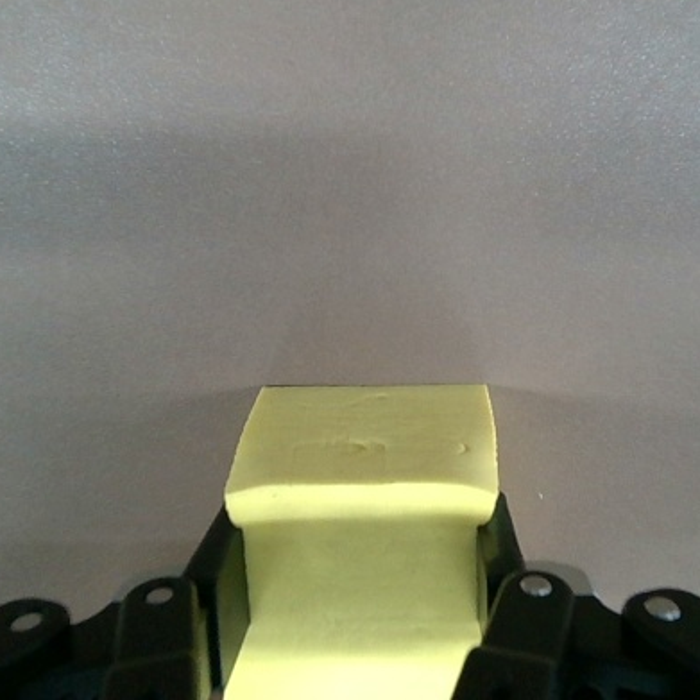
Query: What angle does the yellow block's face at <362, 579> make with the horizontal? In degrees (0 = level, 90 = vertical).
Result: 6°.
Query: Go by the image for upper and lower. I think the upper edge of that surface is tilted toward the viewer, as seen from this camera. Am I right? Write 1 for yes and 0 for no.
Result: 1
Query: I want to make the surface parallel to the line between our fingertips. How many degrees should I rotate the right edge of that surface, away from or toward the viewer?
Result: Turn it 2° away from the viewer.
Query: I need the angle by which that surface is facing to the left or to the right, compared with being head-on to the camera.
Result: 5° left.
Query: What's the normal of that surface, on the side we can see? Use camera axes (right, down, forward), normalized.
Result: (-0.10, 0.20, -0.97)
